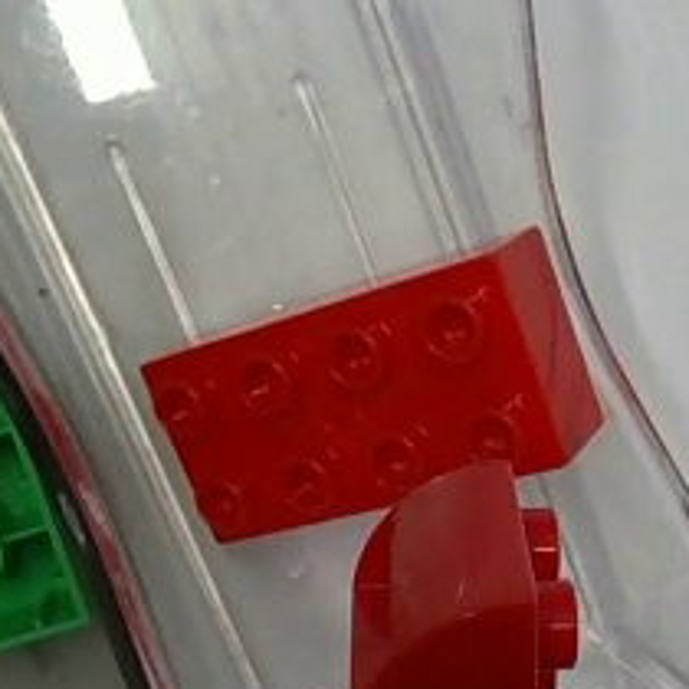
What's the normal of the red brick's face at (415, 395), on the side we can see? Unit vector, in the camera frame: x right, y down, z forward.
(-0.41, 0.23, -0.88)
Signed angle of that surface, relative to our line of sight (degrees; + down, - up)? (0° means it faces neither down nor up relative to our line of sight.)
17
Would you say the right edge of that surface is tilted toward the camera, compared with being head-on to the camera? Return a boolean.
true
